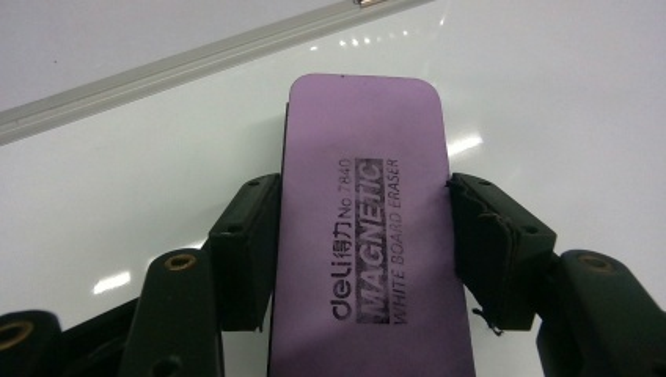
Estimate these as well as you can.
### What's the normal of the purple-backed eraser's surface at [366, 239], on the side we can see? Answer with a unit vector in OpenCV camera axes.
x=0.03, y=-0.39, z=-0.92

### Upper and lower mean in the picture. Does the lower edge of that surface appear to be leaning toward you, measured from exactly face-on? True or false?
true

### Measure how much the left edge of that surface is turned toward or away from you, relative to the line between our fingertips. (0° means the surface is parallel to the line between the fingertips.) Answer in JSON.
{"direction": "toward", "degrees": 2}

